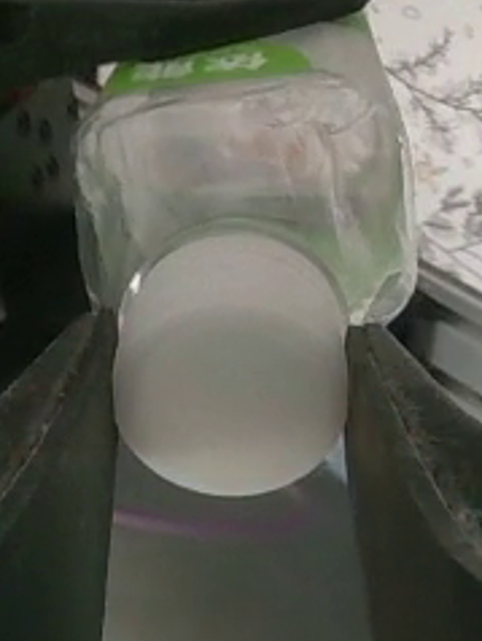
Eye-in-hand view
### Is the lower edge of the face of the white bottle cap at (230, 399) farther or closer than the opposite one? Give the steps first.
Normal (right, down, forward): [-0.05, 0.45, -0.89]
Result: Farther.

